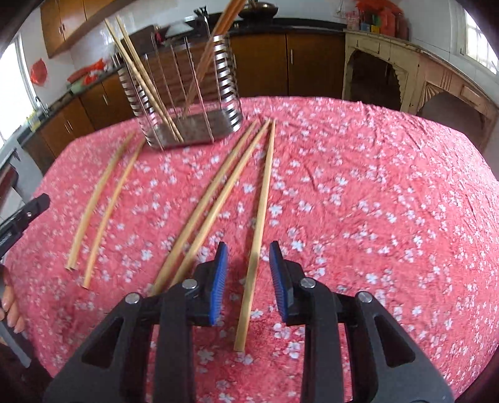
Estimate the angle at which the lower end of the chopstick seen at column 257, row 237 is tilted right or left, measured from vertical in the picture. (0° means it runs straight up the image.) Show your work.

Ends: lower column 238, row 351; upper column 274, row 120
Result: 9° left.

